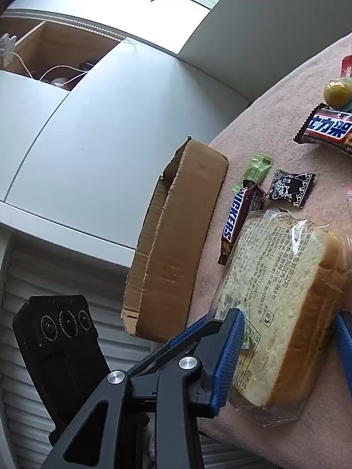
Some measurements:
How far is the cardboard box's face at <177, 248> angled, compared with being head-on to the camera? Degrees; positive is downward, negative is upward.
-1
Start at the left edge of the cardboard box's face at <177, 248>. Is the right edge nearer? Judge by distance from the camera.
No.
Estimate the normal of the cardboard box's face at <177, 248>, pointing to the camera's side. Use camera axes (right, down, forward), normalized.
x=0.39, y=-0.06, z=-0.92
